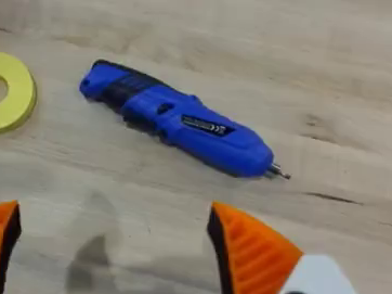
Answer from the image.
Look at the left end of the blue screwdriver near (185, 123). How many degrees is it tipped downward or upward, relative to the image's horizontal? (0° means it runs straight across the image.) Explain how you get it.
Ends: left (87, 70); right (288, 179)
Result: up by 28°

